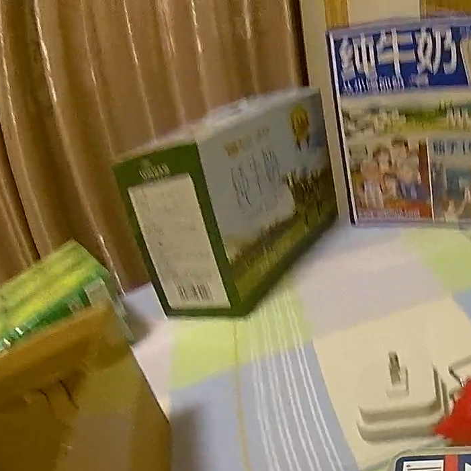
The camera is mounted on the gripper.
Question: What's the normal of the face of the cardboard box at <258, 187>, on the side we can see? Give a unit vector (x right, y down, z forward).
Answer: (0.80, -0.05, -0.59)

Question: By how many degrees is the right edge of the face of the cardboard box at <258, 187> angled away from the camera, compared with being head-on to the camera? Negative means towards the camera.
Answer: 56

